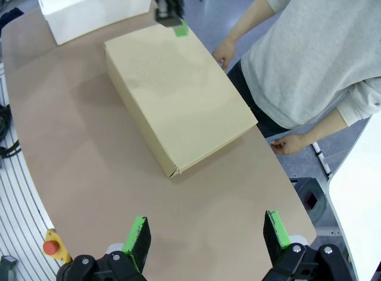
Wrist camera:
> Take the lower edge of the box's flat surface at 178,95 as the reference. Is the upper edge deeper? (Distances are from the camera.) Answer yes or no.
yes
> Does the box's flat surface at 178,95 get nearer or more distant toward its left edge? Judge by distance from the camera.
nearer
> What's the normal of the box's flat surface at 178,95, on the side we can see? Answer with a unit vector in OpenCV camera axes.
(0.23, -0.29, -0.93)
